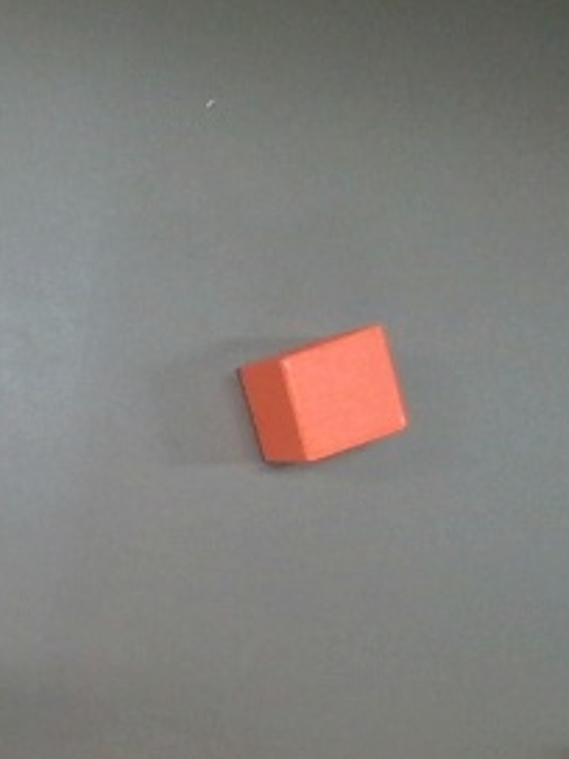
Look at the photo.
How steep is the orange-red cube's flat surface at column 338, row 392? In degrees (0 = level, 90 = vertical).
1 degree
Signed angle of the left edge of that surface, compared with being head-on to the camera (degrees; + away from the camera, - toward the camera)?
-27
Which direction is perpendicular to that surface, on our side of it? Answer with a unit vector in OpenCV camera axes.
(0.42, -0.04, -0.91)
